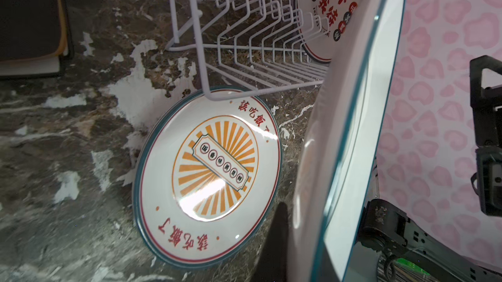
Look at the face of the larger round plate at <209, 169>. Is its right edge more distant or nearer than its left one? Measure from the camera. more distant
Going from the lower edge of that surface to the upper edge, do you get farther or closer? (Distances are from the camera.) closer
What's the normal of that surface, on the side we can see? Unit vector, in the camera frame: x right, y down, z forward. x=0.64, y=0.10, z=-0.76
